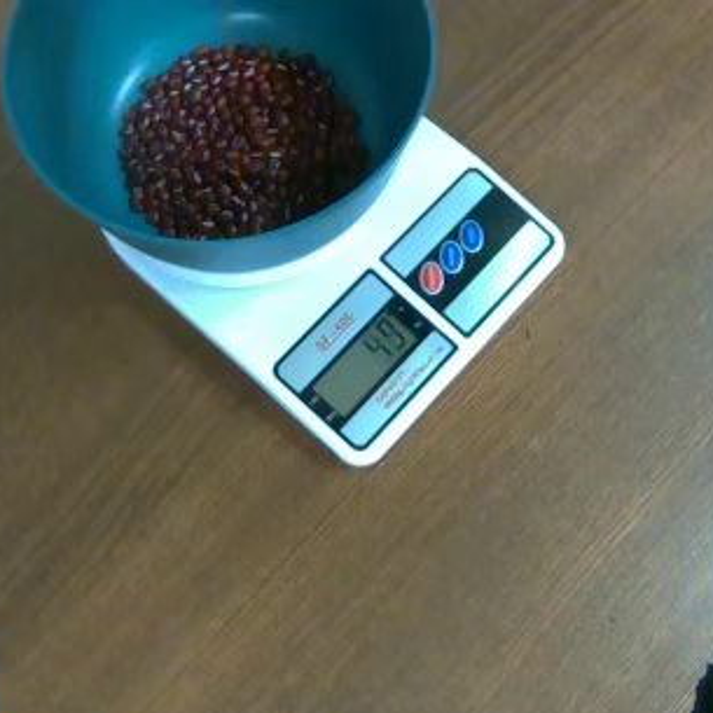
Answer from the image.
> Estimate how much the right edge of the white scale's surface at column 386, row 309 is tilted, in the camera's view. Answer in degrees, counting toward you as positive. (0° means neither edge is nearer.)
-6
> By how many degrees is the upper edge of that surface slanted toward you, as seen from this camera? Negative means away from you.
-19
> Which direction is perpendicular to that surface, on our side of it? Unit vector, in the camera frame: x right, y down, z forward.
[0.06, -0.26, -0.96]
